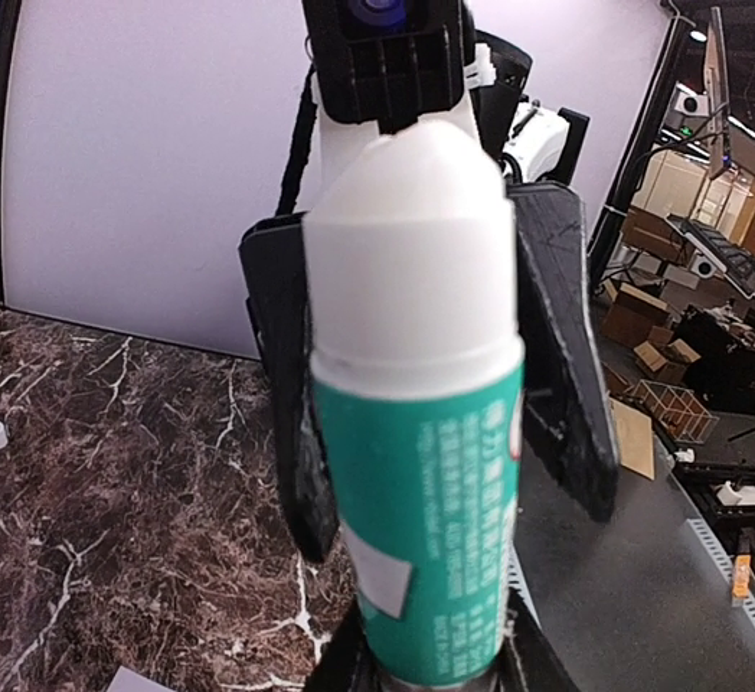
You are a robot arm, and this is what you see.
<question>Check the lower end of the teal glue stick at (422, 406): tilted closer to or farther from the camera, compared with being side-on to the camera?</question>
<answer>farther</answer>
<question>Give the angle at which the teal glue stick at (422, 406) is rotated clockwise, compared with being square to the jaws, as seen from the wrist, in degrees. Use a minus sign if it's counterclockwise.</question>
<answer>0</answer>
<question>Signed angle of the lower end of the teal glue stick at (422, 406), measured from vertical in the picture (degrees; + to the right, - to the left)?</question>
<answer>2</answer>
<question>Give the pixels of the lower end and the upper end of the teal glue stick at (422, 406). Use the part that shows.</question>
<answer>(431, 690) and (415, 122)</answer>
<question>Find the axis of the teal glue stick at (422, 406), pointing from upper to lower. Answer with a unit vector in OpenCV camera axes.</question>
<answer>[0.05, 0.95, 0.30]</answer>
